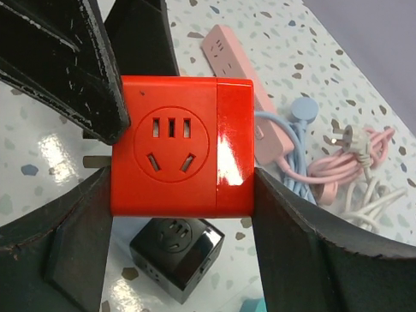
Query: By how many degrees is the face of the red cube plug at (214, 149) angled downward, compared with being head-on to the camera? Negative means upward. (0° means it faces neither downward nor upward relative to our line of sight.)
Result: -4
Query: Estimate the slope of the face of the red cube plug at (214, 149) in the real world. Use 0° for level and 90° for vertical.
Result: 29°
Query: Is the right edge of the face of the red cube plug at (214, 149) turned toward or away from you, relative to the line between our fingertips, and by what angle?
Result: 2° away
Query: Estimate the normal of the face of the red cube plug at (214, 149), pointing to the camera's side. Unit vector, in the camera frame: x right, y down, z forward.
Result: (0.09, -0.05, -0.99)
